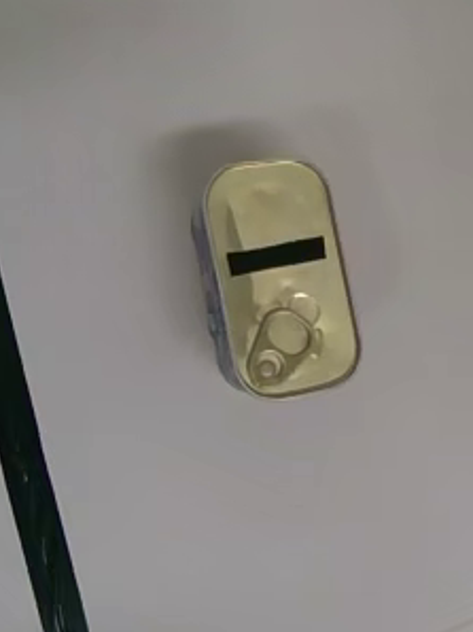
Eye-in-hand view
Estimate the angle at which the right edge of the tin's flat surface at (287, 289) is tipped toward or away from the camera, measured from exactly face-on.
13° away
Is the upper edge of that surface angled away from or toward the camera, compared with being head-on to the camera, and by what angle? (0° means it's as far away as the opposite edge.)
6° away
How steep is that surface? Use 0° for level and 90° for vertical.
3°
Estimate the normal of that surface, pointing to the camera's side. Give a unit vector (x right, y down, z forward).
(0.17, -0.08, -0.98)
